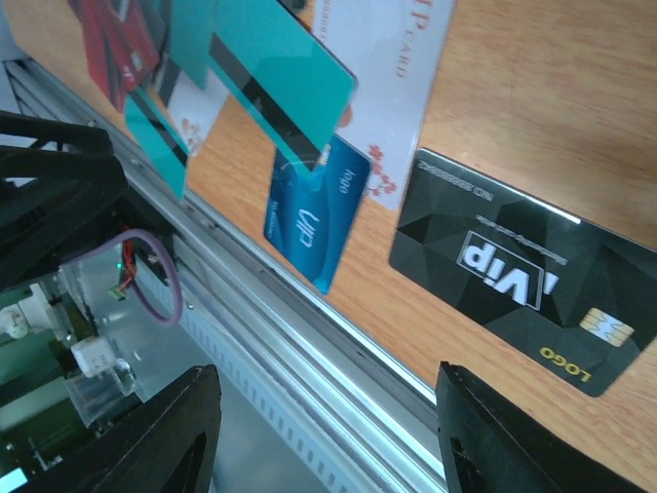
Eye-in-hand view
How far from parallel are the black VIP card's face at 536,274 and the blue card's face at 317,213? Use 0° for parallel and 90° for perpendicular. 0°
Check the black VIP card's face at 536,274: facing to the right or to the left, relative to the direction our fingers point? to the left
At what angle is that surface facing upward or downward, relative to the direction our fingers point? downward by 6°
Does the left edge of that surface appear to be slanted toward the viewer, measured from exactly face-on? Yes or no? no
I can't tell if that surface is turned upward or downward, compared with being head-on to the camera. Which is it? downward
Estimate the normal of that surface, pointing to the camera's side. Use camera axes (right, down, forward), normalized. x=-0.69, y=0.39, z=-0.61
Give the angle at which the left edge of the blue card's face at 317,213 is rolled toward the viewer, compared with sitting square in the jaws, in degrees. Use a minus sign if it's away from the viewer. -44
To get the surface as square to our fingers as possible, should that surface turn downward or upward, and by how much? turn it upward by 7°
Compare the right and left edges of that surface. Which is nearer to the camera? the right edge
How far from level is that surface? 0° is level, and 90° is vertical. 1°
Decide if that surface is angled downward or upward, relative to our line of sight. downward
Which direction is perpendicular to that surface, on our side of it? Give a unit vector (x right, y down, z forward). x=-0.69, y=0.39, z=-0.61
